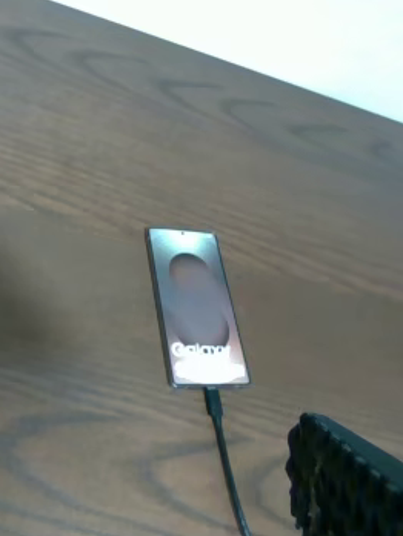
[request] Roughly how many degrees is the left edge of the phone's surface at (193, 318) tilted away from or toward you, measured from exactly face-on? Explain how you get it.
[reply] Normal (right, down, forward): [0.45, -0.50, -0.75]
Result: 29° toward
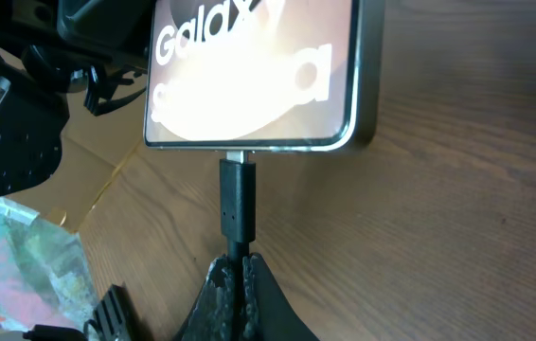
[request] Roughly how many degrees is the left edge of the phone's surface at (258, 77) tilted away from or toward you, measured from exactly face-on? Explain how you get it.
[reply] Normal (right, down, forward): [-0.63, -0.05, -0.78]
Result: 43° away
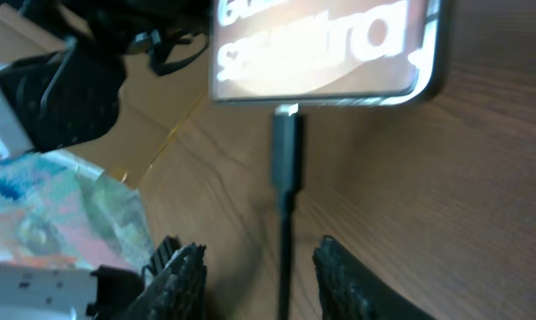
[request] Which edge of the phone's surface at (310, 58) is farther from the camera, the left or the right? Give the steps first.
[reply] Normal (right, down, forward): [-0.75, 0.07, -0.66]
Result: Left
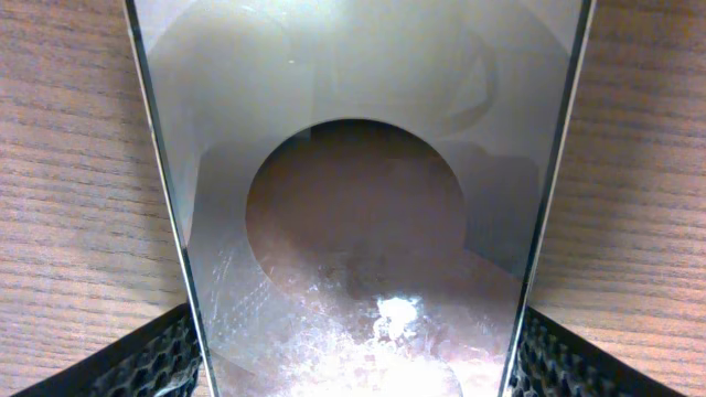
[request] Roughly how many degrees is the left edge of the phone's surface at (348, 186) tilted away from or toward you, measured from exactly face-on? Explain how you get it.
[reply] Normal (right, down, forward): [0.02, 0.34, -0.94]
Result: 0°
